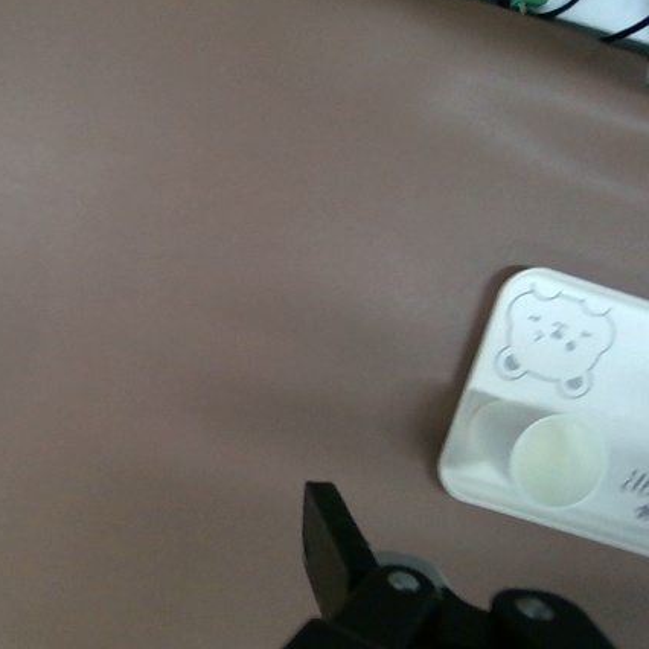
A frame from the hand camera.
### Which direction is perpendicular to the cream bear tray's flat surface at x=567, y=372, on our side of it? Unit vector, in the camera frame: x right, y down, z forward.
[0.32, 0.13, -0.94]

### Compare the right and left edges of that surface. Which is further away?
Right

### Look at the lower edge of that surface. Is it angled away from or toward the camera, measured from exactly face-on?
Away

